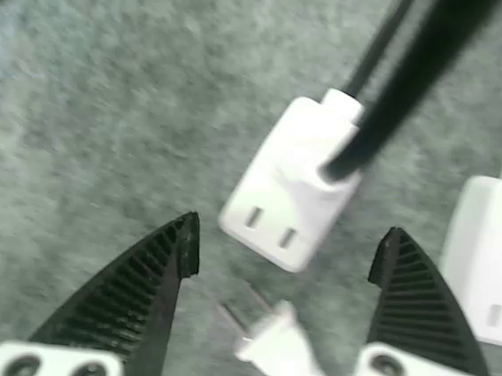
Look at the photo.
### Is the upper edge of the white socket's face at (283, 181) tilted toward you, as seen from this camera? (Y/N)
Y

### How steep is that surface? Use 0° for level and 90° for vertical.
3°.

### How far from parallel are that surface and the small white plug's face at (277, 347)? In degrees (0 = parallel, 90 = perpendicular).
6°.

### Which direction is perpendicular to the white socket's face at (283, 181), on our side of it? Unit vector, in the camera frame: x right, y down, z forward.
[-0.08, 0.20, -0.98]

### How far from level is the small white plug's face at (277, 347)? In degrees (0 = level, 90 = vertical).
3°.

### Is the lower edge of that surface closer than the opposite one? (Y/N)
N

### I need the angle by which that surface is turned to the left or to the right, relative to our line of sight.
To the right by 5°.

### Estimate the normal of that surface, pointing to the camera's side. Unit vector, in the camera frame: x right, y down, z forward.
[0.02, 0.18, -0.98]

